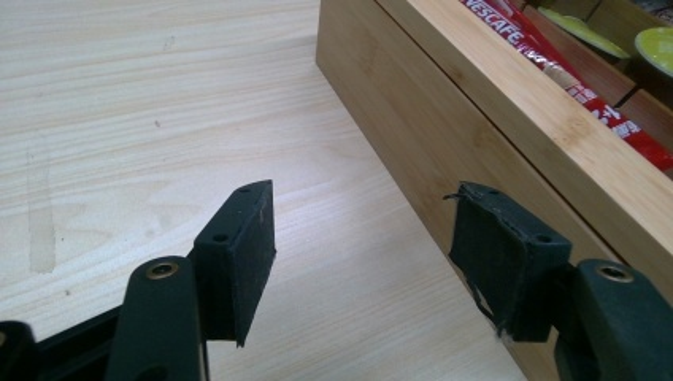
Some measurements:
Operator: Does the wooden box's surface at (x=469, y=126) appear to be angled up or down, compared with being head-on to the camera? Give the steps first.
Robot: Normal (right, down, forward): x=-0.90, y=0.29, z=-0.34
Result: Down.
